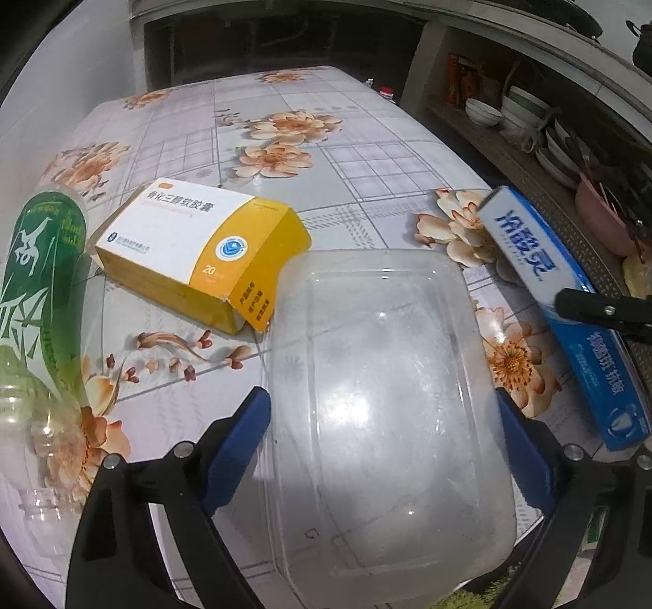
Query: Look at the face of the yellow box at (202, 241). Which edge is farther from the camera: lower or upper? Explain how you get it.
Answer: Normal (right, down, forward): [0.07, -0.51, -0.86]
Result: upper
